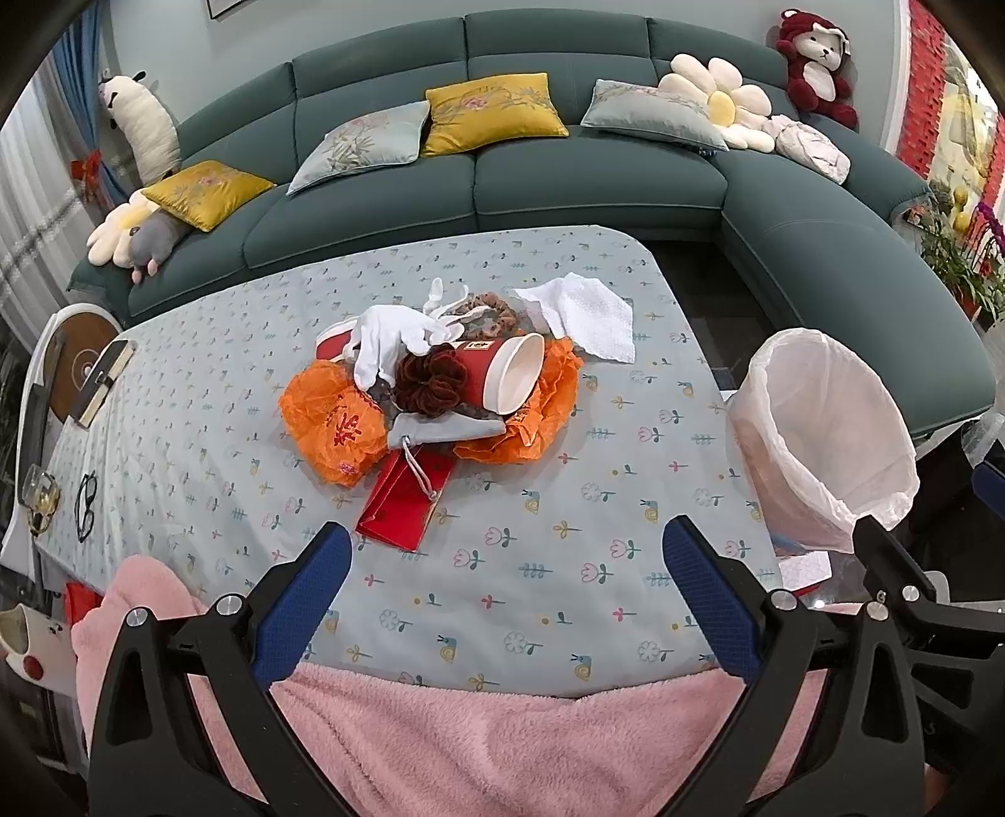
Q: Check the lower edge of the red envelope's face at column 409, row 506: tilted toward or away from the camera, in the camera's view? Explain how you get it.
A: Normal (right, down, forward): [0.03, -0.55, -0.83]
Result: toward the camera
